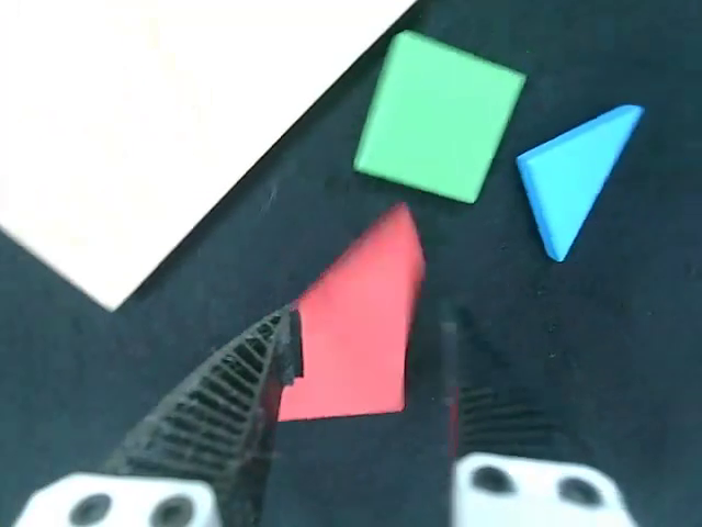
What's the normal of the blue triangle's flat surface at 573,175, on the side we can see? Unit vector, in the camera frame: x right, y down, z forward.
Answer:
x=0.10, y=0.33, z=-0.94
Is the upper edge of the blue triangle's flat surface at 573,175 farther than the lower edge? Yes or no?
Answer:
no
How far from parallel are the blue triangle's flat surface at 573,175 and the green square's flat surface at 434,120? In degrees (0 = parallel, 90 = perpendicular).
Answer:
2 deg
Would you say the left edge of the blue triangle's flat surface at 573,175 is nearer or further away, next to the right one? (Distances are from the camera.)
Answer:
nearer
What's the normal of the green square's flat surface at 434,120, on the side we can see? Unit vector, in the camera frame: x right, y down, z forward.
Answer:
x=0.13, y=0.32, z=-0.94
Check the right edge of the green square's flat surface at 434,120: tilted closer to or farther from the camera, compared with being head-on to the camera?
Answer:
farther
